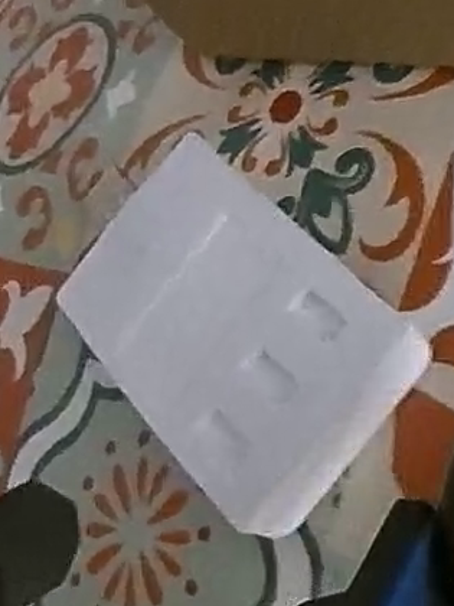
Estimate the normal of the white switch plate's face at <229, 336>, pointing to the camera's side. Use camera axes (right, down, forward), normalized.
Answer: [-0.53, -0.34, -0.78]
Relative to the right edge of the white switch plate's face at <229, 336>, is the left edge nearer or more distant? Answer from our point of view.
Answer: More distant.
